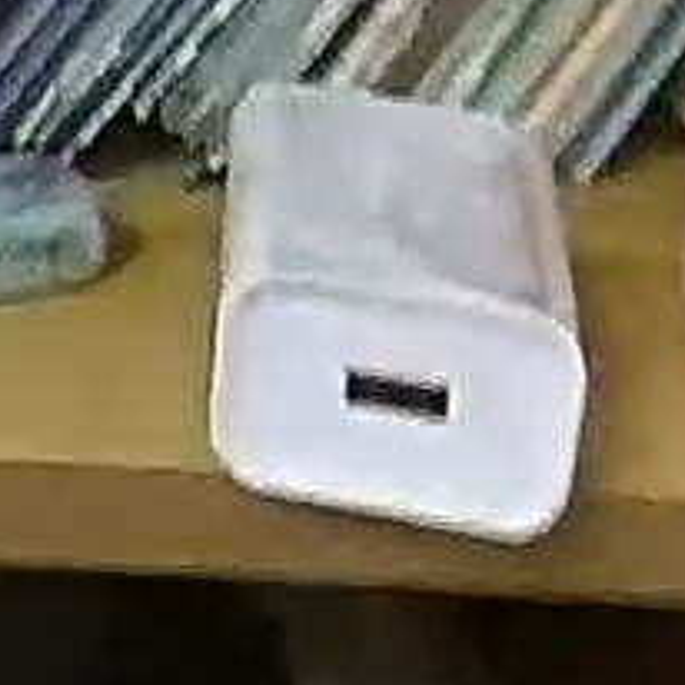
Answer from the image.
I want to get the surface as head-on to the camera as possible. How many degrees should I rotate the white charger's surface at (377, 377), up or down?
turn it up by 9 deg
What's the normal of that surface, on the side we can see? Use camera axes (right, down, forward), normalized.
x=-0.03, y=0.15, z=-0.99
